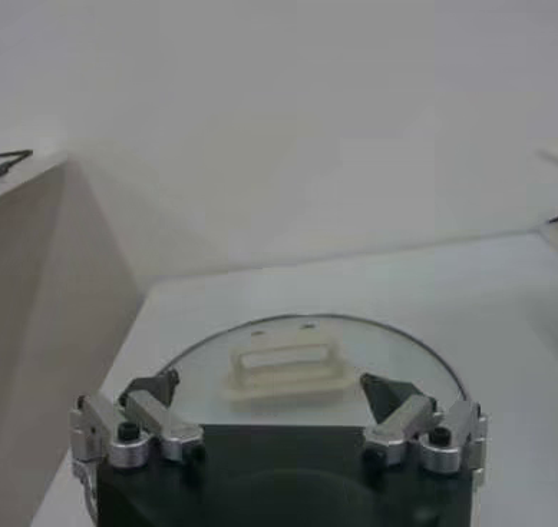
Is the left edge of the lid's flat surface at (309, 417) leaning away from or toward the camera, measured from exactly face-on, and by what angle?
away from the camera by 7 degrees
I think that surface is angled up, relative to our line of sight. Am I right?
yes
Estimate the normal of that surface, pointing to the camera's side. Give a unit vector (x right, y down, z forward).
(-0.13, -0.89, -0.44)
